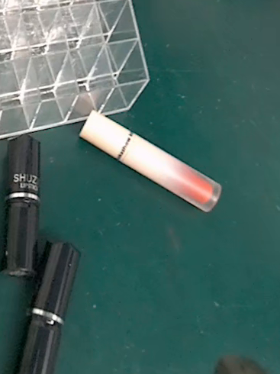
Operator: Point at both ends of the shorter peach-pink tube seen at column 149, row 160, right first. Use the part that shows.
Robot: column 217, row 202 and column 86, row 121
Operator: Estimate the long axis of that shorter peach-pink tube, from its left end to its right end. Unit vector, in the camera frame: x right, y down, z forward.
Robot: x=0.85, y=0.50, z=0.15
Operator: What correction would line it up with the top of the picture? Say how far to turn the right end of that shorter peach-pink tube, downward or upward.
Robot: turn it 32 degrees up
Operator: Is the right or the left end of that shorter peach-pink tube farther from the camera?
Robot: right
